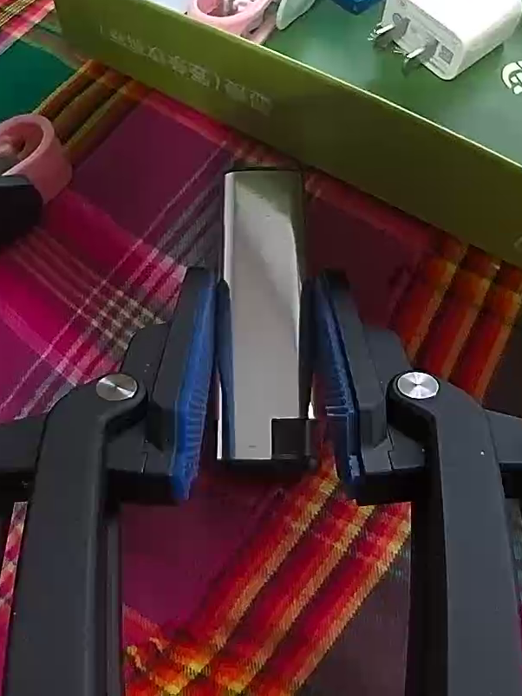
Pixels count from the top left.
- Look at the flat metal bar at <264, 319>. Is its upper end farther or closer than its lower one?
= farther
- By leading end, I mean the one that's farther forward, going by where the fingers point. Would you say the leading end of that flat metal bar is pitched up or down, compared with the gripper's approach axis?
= up
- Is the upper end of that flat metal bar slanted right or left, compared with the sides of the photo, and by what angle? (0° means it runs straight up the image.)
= left by 1 deg
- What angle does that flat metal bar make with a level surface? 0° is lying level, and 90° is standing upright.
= 1 deg
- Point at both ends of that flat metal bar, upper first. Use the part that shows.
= <262, 167> and <265, 470>
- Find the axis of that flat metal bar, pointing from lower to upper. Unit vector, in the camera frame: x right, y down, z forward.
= x=-0.01, y=-0.96, z=0.29
